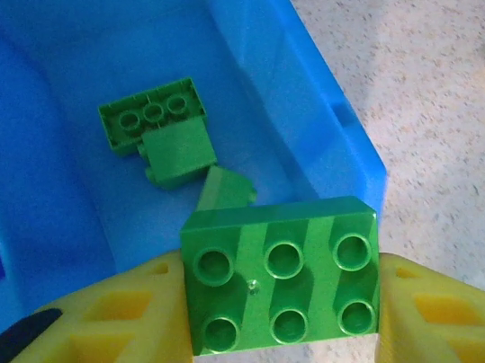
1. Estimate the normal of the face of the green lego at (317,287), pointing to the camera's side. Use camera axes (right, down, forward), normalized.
(-0.07, 0.19, -0.98)
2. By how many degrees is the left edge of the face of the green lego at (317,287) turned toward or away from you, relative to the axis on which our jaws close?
3° toward
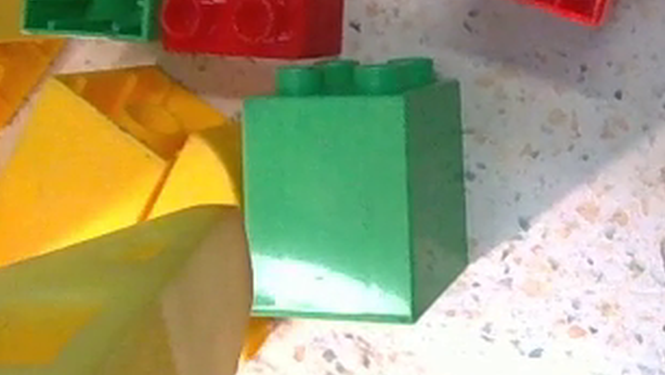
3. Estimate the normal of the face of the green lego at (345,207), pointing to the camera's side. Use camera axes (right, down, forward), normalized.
(-0.42, 0.19, -0.89)
